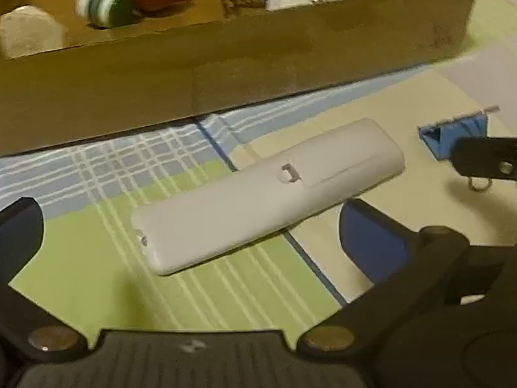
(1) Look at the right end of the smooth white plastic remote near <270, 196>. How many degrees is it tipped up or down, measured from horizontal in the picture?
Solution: Up by 24°
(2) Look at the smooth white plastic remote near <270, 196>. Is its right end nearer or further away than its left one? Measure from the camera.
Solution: Further away
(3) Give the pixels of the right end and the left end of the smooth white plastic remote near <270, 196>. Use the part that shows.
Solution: <394, 136> and <142, 249>
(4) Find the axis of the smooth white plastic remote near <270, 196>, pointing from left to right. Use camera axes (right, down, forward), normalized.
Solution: (0.89, -0.39, 0.25)
